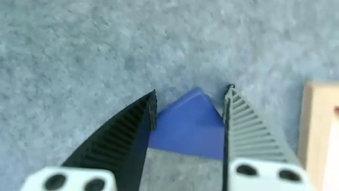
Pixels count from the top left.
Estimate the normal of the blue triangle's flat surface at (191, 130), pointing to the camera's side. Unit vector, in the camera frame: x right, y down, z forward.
[-0.09, 0.34, -0.94]
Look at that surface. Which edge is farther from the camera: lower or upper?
lower
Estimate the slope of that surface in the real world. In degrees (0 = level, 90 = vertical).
2°
